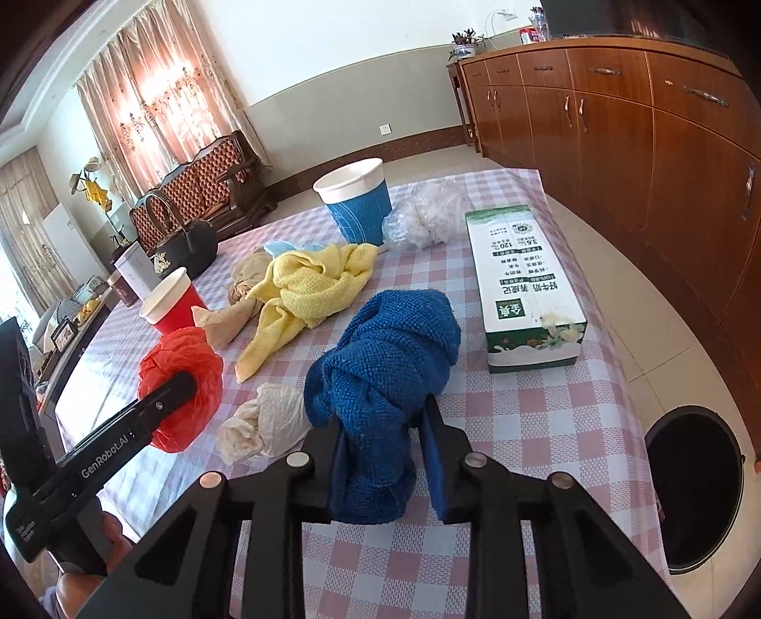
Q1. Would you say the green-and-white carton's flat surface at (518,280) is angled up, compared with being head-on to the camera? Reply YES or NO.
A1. YES

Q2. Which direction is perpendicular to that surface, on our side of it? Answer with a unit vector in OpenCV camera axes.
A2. (-0.32, -0.69, -0.65)

